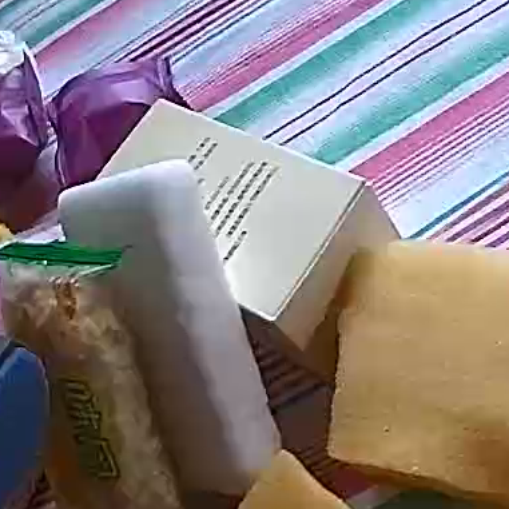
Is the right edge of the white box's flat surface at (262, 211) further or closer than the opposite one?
closer
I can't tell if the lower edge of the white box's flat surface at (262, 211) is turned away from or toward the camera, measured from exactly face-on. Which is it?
toward the camera
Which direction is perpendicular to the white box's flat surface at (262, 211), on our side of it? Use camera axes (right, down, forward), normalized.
[-0.44, -0.46, -0.77]
